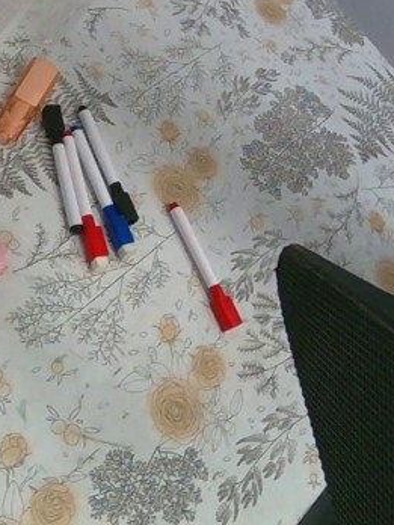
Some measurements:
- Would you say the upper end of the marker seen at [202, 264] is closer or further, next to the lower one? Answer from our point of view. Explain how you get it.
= Ends: upper [172, 203]; lower [233, 328]
Axis, lower to upper (right, down, forward): (-0.43, -0.89, 0.15)
Result: further
